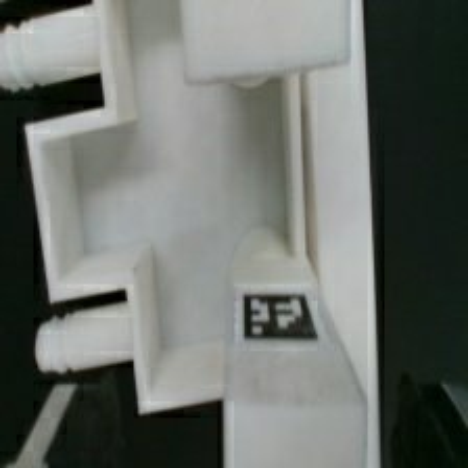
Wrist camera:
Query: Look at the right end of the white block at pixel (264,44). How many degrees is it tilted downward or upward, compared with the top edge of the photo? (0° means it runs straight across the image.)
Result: 4° up
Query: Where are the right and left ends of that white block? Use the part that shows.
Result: (348,38) and (184,50)
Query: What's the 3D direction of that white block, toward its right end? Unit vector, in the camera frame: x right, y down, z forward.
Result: x=1.00, y=-0.03, z=-0.03
